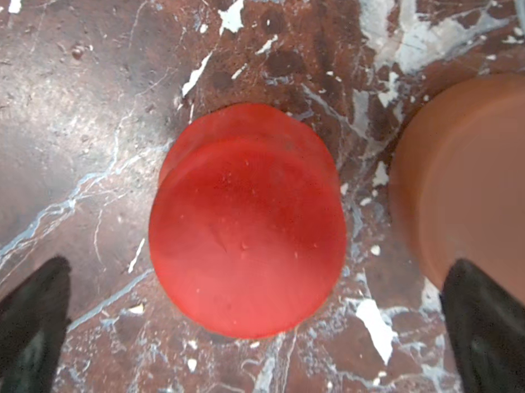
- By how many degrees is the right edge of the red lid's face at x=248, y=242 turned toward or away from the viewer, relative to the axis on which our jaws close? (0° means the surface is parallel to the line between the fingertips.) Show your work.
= Normal (right, down, forward): x=-0.03, y=0.43, z=-0.90
Line between the fingertips: x=1.00, y=0.01, z=0.02
Result: Toward by 2°
